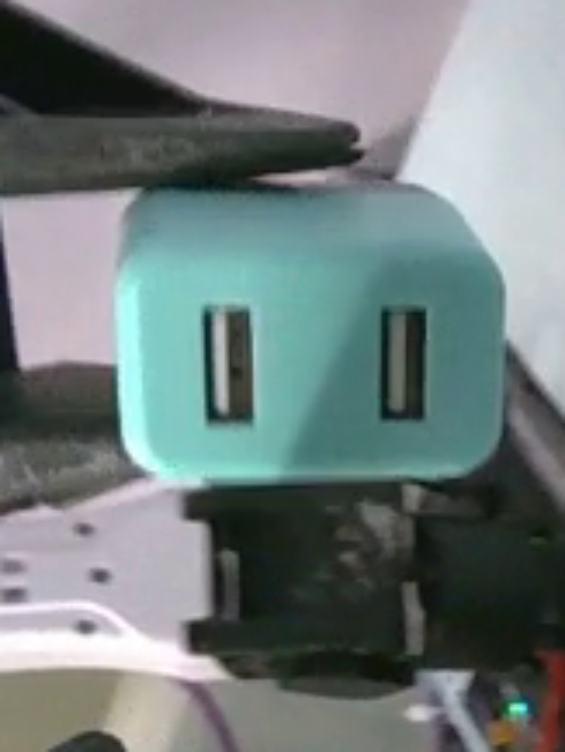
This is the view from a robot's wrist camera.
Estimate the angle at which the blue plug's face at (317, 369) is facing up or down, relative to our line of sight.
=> 10 degrees down
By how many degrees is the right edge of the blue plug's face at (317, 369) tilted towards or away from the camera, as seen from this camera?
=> 2 degrees away from the camera
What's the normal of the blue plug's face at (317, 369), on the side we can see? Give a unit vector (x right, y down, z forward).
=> (0.01, 0.18, -0.98)
